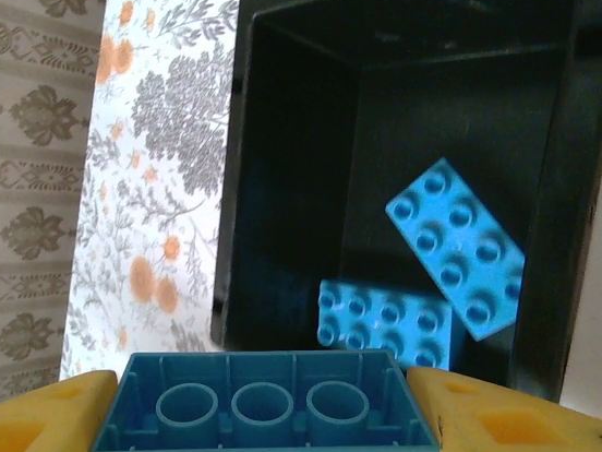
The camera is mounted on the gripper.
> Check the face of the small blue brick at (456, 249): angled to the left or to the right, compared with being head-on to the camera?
to the left
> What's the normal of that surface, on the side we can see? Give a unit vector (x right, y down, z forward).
(-0.58, -0.04, -0.81)
